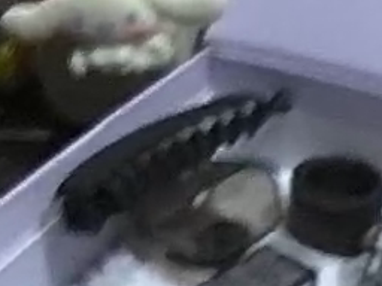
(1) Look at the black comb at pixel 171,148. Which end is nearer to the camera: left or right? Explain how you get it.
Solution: Ends: left 58,210; right 286,89
Axis, right to left (right, down, forward): (-0.63, 0.34, -0.70)
Result: the left end
